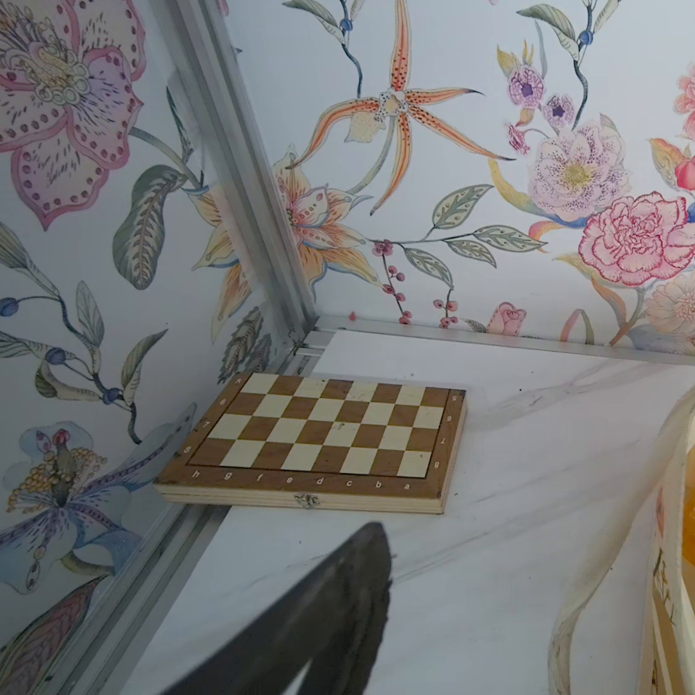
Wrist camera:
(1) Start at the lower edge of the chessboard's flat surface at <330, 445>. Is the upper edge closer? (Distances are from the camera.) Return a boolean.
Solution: False
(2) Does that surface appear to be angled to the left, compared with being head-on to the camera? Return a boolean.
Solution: True
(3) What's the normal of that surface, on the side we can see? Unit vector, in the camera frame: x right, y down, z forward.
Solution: x=-0.20, y=-0.68, z=-0.70
